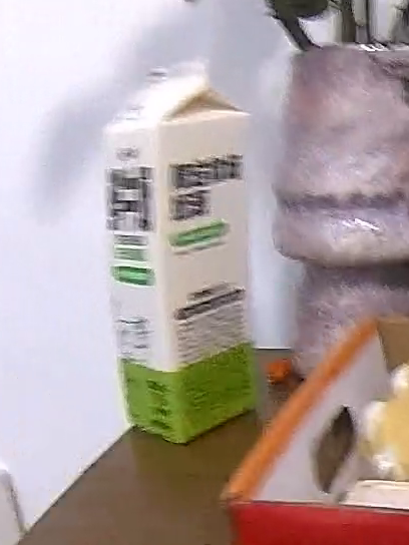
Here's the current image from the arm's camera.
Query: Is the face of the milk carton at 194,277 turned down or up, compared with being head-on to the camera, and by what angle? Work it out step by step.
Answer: Normal (right, down, forward): x=0.57, y=0.10, z=-0.81
Result: 7 degrees down
